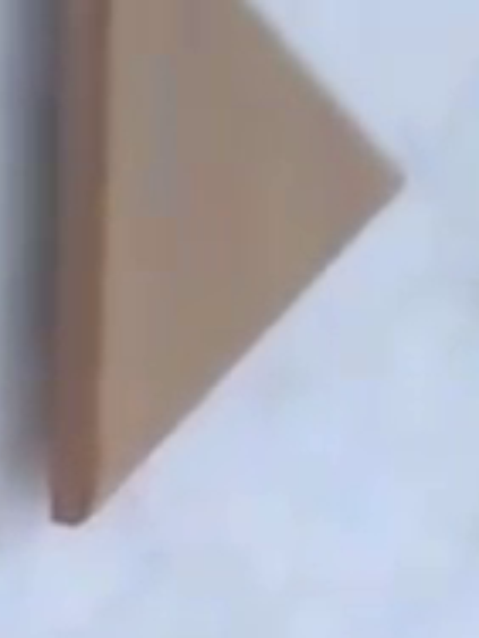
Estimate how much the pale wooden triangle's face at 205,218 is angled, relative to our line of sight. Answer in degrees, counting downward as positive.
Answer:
-7
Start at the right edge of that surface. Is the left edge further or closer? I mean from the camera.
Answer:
closer
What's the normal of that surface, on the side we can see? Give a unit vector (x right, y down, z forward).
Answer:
x=0.43, y=-0.05, z=-0.90
